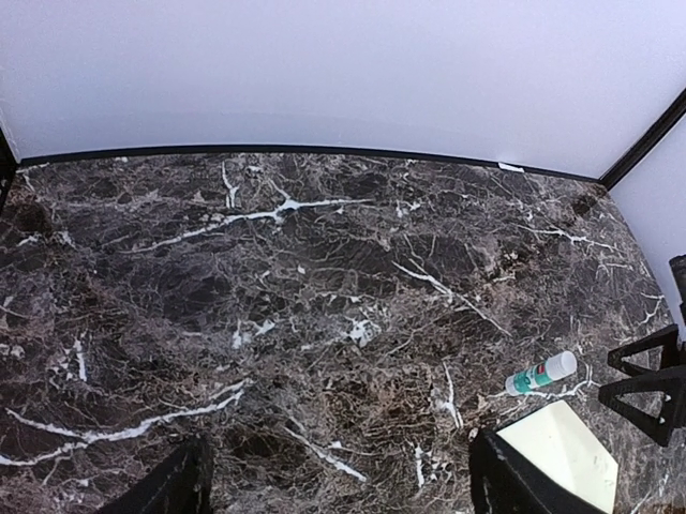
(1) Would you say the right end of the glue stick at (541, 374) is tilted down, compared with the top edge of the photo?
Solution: No
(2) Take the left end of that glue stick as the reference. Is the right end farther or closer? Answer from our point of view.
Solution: Closer
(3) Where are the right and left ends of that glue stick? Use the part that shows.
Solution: (575, 359) and (506, 389)
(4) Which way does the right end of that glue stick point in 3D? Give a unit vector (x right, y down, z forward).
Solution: (0.31, -0.52, -0.80)
